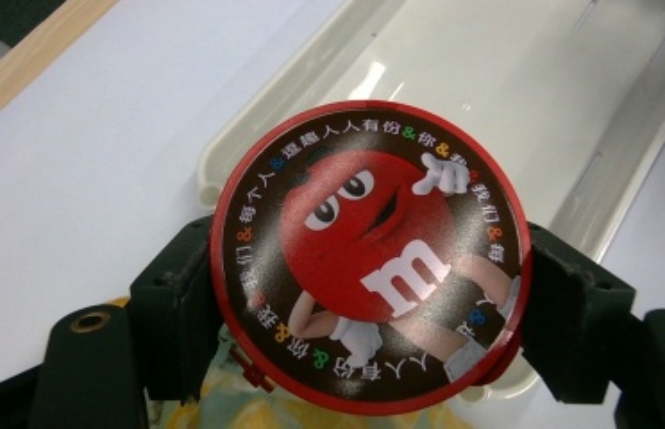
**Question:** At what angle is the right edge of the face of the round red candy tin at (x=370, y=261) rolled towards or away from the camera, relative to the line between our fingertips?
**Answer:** 0 deg.

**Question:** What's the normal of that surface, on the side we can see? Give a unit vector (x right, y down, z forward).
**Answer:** [0.02, -0.21, -0.98]

